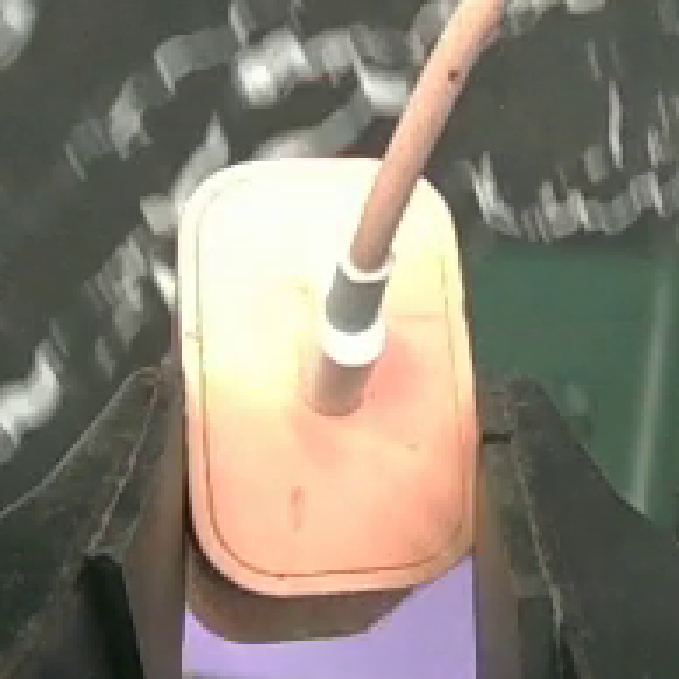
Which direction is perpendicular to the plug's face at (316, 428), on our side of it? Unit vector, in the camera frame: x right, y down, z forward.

x=0.11, y=-0.29, z=-0.95

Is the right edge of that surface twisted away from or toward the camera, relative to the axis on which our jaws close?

Away.

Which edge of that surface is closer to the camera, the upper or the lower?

Lower.

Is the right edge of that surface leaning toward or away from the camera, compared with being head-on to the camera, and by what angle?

Away by 5 degrees.

